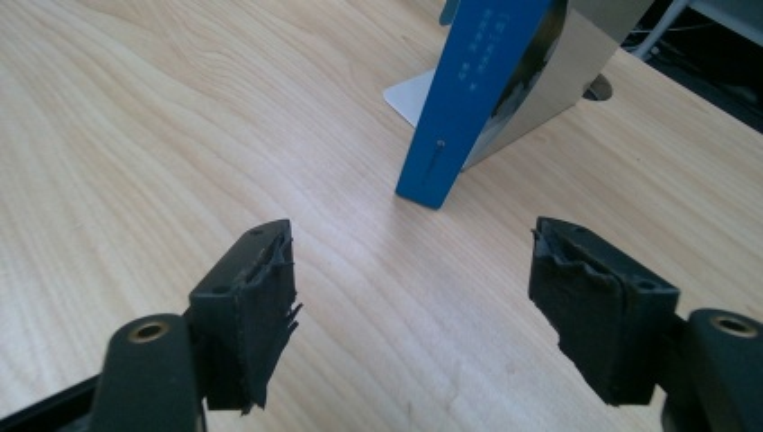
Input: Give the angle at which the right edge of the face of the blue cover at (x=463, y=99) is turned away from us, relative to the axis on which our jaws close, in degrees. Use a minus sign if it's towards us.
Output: -20
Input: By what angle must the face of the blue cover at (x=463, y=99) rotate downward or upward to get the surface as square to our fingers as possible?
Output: turn it upward by 35 degrees
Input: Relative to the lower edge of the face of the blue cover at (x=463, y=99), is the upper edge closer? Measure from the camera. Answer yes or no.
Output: yes
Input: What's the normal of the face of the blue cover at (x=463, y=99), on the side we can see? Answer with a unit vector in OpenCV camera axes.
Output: (-0.34, 0.75, -0.56)
